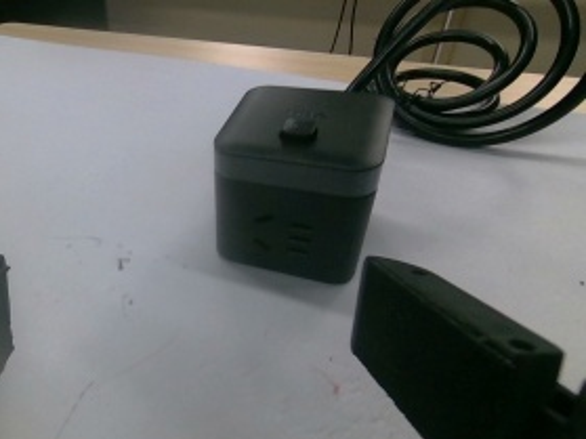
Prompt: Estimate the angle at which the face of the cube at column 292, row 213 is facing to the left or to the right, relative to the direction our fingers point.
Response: 28 deg left

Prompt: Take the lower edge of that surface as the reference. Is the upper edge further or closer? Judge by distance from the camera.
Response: closer

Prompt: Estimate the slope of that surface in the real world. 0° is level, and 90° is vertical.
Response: 89 deg

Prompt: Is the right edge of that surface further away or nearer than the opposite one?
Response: nearer

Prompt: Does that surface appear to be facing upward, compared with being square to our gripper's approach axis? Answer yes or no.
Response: no

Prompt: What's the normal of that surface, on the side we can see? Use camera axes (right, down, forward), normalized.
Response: [-0.19, 0.59, -0.79]

